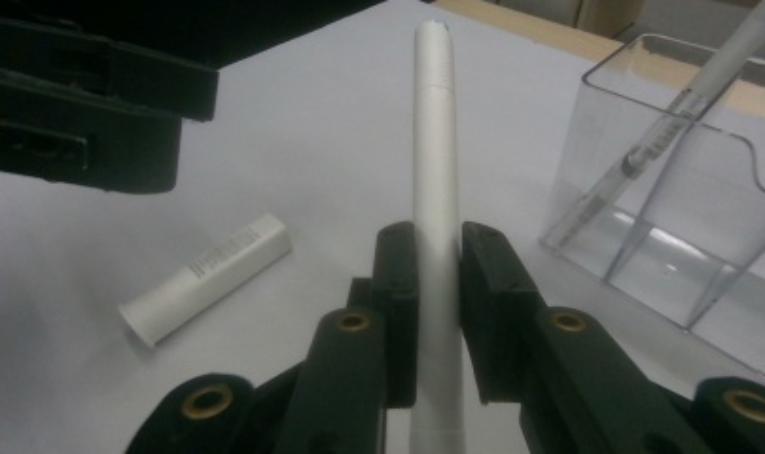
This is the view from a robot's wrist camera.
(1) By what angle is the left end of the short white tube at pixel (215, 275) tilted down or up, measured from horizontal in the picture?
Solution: 34° down.
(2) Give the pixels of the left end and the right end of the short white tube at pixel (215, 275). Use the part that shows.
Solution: (134, 330) and (285, 227)
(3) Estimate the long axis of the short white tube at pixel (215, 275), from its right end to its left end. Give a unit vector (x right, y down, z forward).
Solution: (-0.71, 0.56, -0.44)
